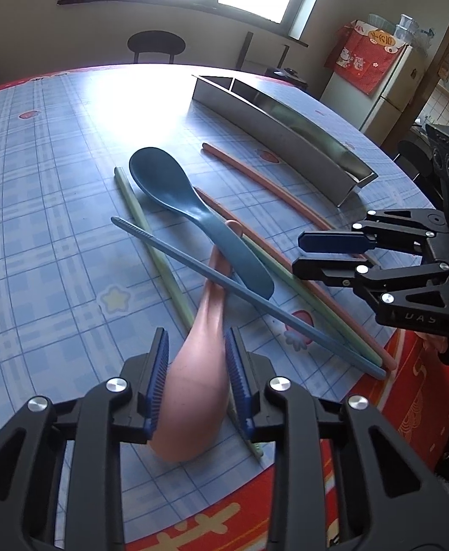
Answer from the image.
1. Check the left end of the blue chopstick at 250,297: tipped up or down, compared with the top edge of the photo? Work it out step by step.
Ends: left 111,217; right 386,377
Result: Up.
